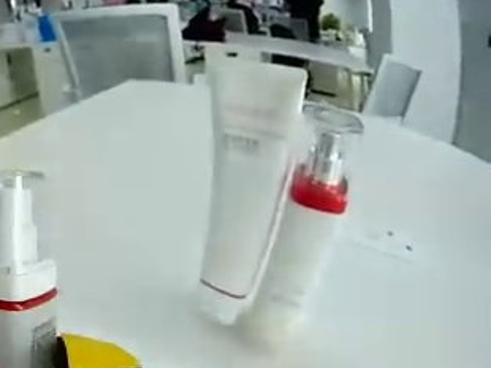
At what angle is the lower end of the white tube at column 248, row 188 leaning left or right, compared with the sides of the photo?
8° left

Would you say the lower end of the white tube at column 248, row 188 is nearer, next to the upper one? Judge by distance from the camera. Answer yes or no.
No

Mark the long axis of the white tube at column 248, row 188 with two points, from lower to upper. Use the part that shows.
column 217, row 321 and column 253, row 52

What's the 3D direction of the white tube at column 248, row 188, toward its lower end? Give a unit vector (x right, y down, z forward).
x=-0.13, y=0.91, z=0.39

